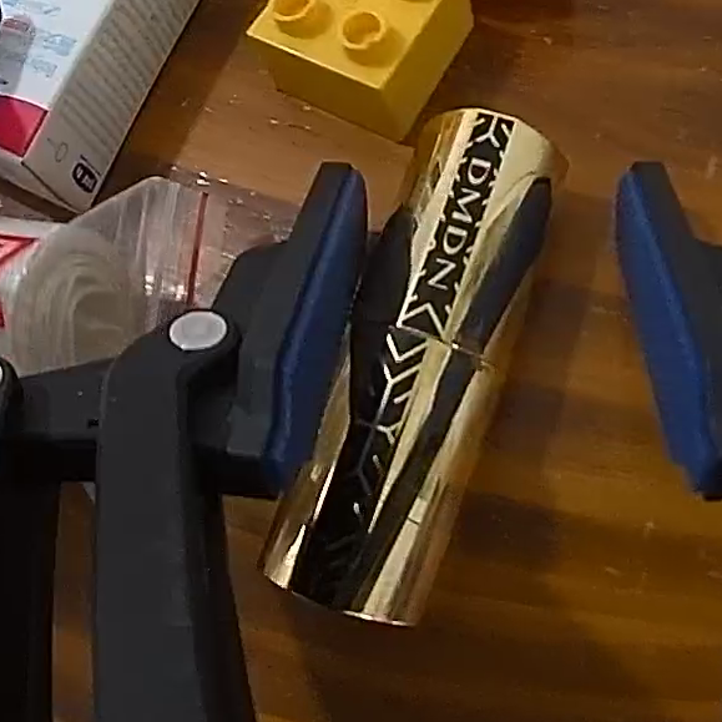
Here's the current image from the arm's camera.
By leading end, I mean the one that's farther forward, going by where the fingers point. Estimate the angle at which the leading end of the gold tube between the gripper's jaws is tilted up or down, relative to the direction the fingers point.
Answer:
37 deg up
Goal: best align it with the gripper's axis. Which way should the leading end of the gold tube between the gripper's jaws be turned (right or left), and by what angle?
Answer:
turn it 20 deg left
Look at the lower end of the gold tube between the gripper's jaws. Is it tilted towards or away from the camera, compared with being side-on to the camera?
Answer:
towards
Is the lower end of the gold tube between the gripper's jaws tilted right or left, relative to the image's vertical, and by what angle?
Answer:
19 deg left
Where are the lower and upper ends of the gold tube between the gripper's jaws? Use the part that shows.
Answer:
<336, 609> and <504, 115>
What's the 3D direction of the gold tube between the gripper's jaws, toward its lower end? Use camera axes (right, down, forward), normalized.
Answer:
(-0.34, 0.93, -0.14)
